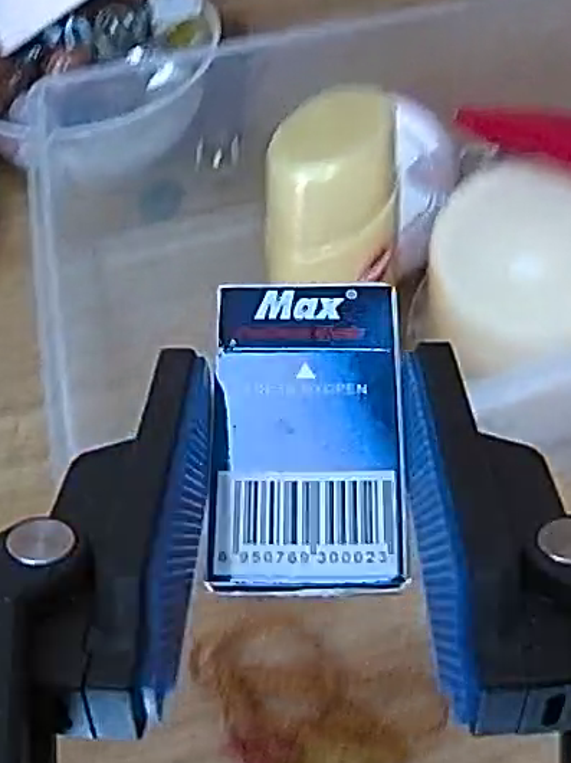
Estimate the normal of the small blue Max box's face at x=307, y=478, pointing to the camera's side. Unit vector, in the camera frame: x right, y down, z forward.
(-0.11, -0.29, -0.95)

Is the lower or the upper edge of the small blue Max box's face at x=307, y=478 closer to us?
Lower.

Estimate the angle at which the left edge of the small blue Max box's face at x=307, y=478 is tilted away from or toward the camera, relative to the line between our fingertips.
5° away.

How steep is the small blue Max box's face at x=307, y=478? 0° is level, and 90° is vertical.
19°.

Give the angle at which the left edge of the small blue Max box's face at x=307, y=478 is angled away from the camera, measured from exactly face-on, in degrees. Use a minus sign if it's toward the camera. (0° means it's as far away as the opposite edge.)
5

